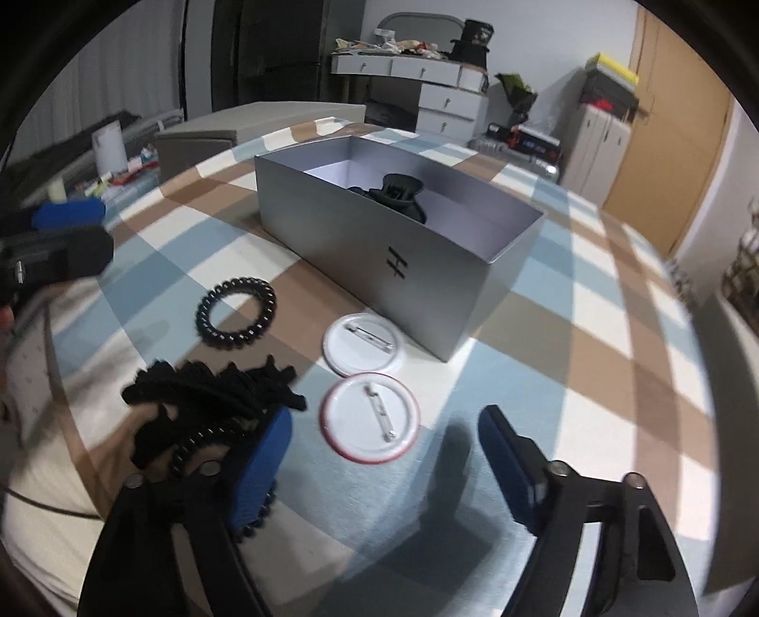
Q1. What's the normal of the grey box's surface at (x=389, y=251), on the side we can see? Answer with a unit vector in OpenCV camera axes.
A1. [-0.67, 0.47, -0.57]

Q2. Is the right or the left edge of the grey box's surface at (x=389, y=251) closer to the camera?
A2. the right edge

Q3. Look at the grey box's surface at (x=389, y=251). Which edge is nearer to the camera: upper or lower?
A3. the upper edge

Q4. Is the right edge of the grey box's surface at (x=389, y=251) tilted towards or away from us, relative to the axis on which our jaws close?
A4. towards us

